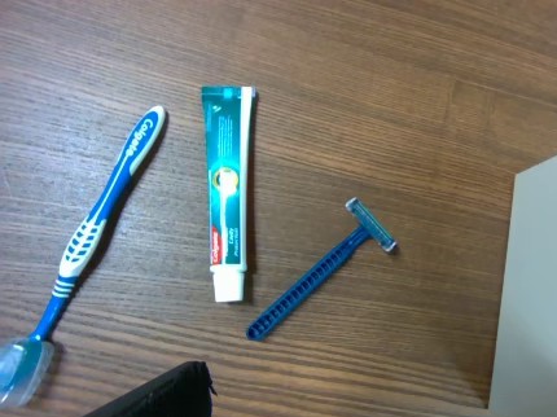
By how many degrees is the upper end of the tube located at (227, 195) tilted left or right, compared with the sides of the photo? Left by 1 deg
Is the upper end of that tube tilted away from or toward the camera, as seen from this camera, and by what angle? Away by 18 deg
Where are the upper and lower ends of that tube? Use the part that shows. (226, 84) and (229, 301)
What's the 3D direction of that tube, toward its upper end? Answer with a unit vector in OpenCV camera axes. [-0.02, -0.96, 0.26]
